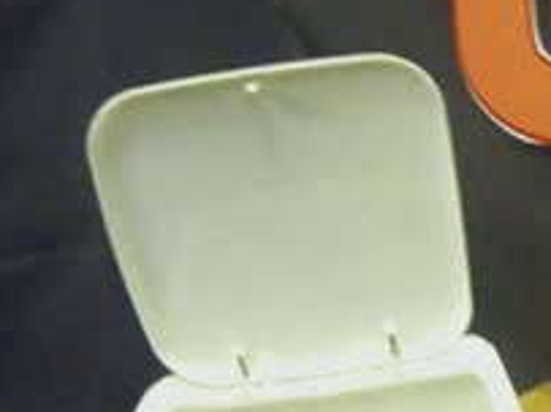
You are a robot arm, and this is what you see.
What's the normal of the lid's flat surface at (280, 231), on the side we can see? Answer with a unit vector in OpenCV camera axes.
x=-0.05, y=0.36, z=-0.93

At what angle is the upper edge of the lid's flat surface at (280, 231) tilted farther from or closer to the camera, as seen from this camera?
23 degrees closer

